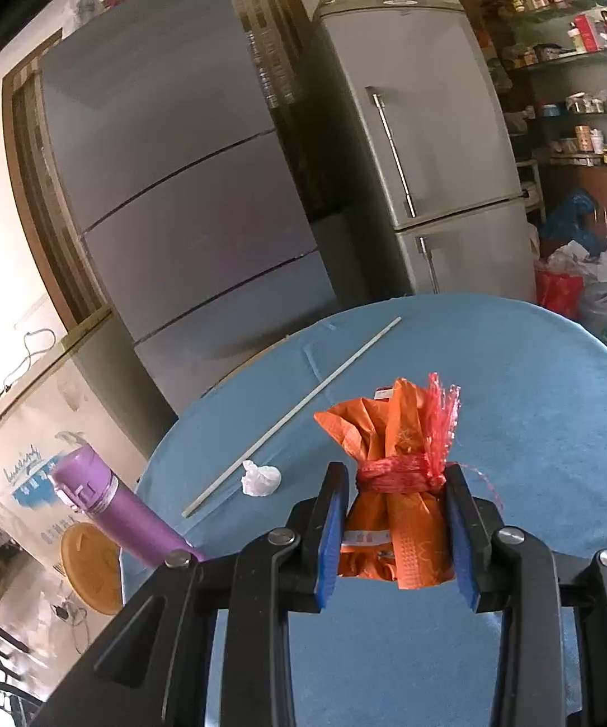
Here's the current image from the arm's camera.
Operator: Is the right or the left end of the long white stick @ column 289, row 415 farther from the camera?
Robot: right
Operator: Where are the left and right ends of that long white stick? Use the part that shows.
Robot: column 183, row 516 and column 400, row 317
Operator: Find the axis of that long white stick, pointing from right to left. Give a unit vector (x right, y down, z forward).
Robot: [-0.71, 0.57, -0.41]
